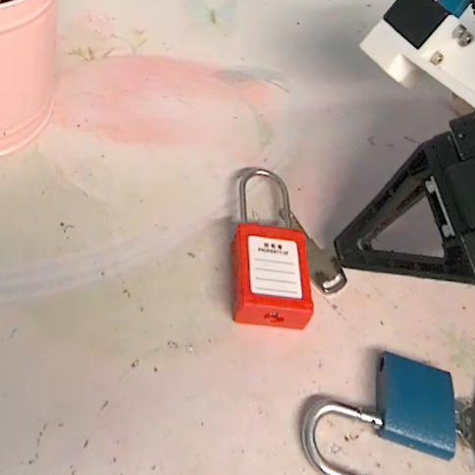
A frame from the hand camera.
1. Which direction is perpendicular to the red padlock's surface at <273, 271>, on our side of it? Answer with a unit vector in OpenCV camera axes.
x=0.22, y=-0.49, z=-0.84
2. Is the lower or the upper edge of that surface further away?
The upper edge.
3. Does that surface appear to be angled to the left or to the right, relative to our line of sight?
To the right.
